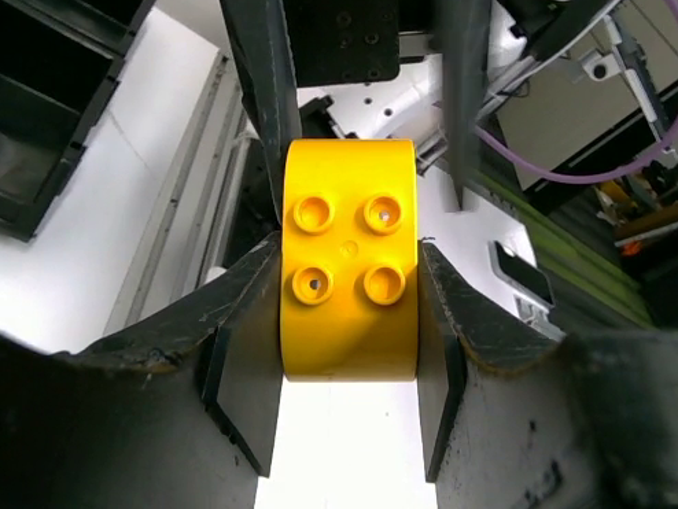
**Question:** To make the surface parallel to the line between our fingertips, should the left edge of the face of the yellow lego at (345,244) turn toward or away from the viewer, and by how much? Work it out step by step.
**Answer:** Normal (right, down, forward): [-0.11, -0.14, -0.98]
Line between the fingertips: [1.00, 0.01, -0.07]
Result: Turn it 3° toward the viewer

